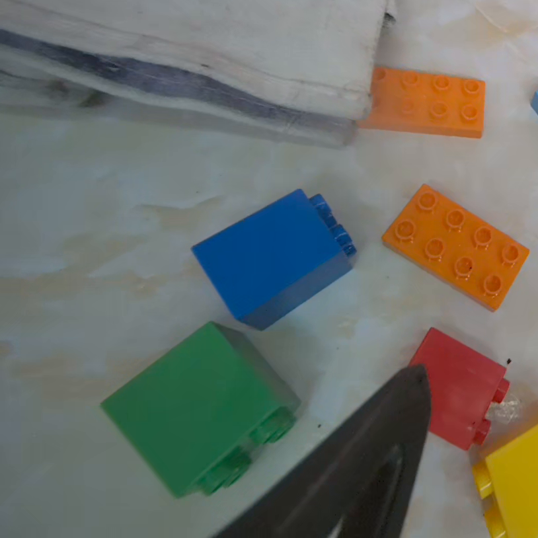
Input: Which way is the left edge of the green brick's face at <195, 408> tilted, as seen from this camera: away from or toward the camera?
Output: away
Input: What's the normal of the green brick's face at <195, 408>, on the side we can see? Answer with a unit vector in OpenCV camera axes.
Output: [-0.26, -0.21, -0.94]
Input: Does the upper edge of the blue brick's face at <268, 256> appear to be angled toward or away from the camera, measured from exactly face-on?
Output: away
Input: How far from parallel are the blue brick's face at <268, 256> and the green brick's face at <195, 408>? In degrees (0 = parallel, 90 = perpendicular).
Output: 2°
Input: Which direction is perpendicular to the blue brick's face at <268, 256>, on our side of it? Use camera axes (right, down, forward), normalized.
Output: [-0.23, -0.22, -0.95]
